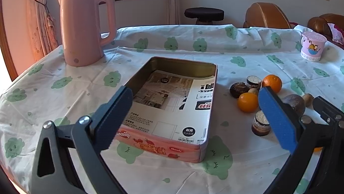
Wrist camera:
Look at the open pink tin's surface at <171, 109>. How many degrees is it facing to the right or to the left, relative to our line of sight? Left by 5 deg
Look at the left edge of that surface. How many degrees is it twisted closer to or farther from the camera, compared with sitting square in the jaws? Closer by 1 deg
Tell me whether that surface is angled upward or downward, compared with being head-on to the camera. Up
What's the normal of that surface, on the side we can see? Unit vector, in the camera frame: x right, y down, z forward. (-0.05, -0.75, -0.66)
